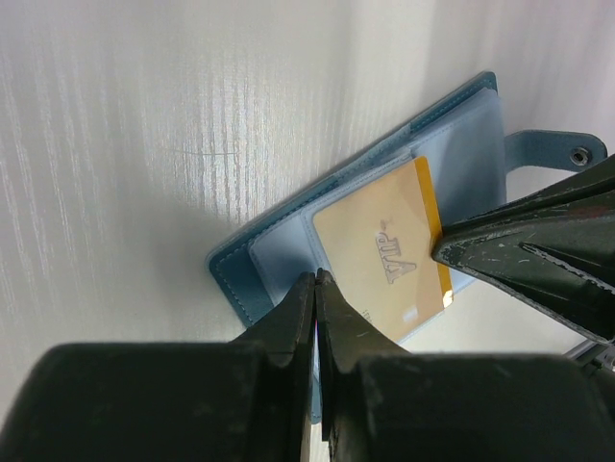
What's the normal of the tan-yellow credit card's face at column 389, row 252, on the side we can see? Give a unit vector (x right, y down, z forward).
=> x=0.41, y=0.32, z=-0.85
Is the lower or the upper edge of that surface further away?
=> the lower edge
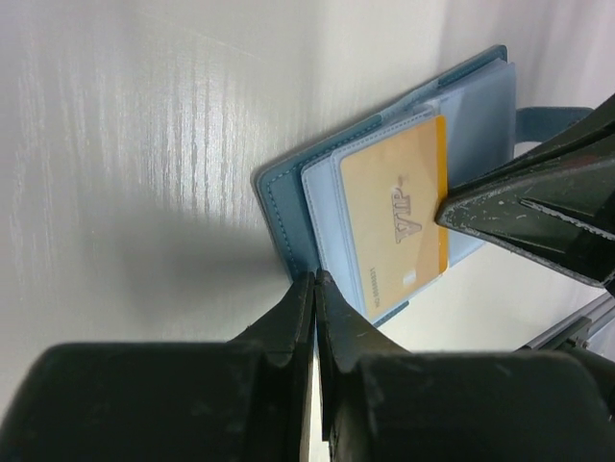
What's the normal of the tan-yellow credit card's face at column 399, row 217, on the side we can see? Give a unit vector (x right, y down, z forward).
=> x=0.55, y=0.32, z=-0.77
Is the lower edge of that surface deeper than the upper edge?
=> yep
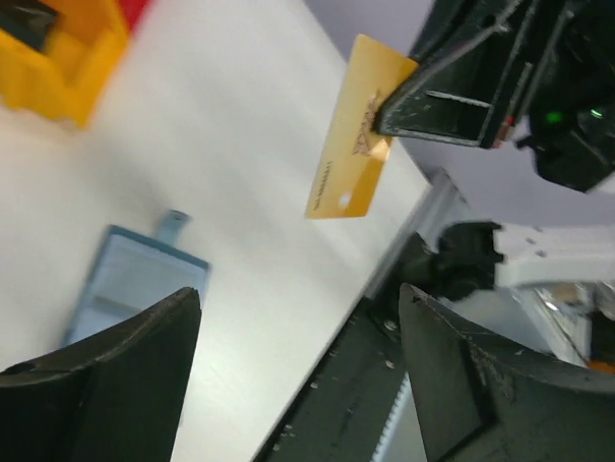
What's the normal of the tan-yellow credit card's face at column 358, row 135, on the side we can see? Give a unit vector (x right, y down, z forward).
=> x=0.67, y=0.39, z=-0.63
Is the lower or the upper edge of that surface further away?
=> the lower edge
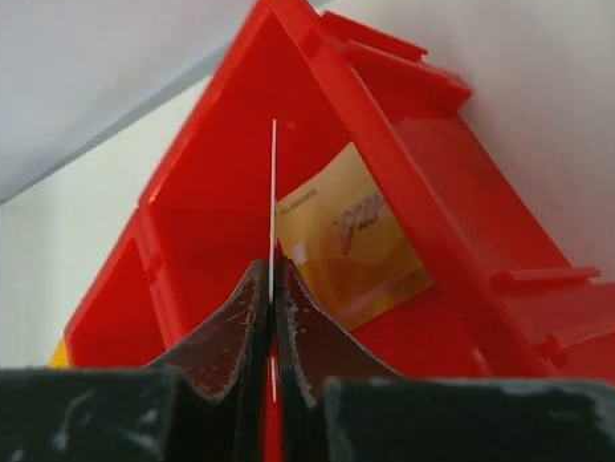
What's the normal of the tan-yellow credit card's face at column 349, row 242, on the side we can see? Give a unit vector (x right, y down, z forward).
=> x=-0.72, y=-0.01, z=-0.70
